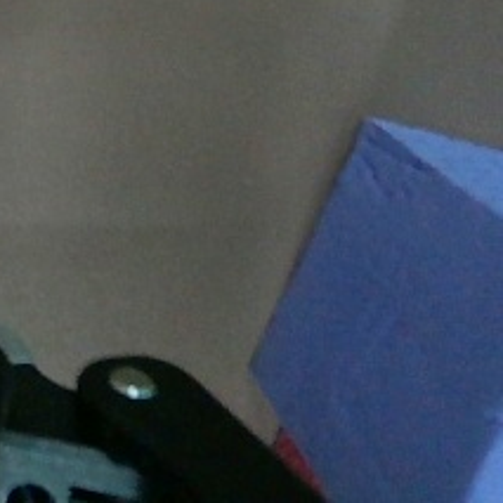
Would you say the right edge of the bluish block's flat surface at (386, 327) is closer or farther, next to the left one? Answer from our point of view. Closer
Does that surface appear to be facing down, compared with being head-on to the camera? No
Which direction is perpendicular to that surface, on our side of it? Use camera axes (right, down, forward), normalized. [-0.86, -0.21, -0.46]
